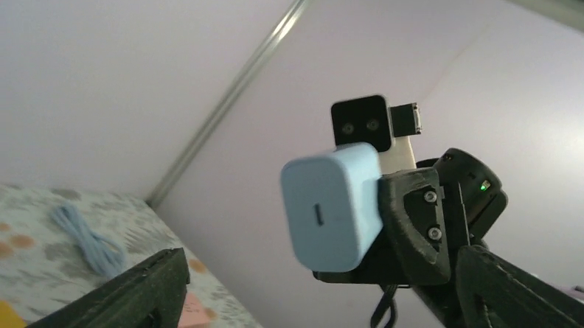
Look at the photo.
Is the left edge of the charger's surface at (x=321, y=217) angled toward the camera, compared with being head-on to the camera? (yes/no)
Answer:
No.
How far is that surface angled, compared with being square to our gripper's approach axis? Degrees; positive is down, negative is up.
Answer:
-17
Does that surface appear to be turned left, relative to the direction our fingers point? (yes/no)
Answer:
Yes.
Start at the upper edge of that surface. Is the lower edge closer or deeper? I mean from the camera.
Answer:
Deeper.
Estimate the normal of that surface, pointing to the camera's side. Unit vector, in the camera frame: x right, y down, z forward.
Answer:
[-0.41, 0.18, -0.89]
